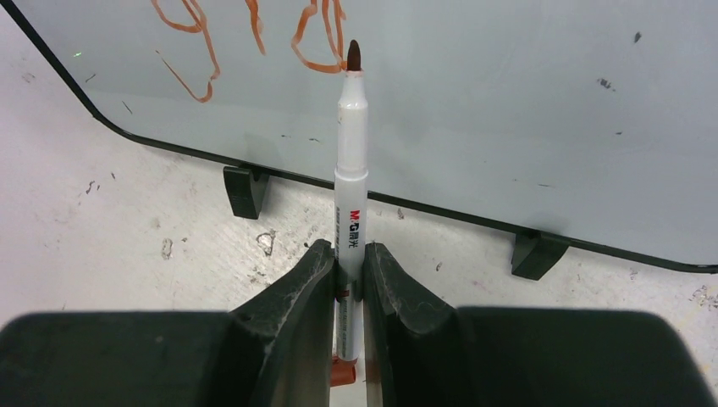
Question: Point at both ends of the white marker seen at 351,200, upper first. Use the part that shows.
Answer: 353,40 and 348,360

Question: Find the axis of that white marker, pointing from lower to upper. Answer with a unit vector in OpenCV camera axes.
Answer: x=0.02, y=-0.86, z=-0.51

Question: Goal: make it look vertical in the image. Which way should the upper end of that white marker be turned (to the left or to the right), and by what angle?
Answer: Turn it left by 1°

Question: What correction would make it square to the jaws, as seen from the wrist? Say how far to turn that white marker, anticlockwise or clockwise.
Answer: Turn it anticlockwise by 1°

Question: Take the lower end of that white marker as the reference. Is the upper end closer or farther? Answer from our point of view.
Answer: Closer

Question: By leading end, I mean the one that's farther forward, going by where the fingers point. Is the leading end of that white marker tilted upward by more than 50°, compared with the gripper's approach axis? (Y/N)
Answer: Y

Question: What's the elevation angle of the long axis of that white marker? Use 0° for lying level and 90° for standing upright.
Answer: 34°

